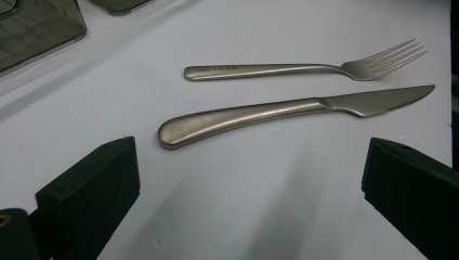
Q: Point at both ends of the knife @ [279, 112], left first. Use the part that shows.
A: [157, 129] and [435, 91]
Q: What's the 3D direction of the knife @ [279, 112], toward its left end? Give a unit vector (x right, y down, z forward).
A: [-0.95, 0.14, -0.28]
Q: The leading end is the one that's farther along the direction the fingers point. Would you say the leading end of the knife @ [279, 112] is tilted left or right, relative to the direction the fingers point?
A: Right
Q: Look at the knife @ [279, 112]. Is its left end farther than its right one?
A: No
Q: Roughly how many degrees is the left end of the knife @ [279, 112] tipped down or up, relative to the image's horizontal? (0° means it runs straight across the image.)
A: 8° down
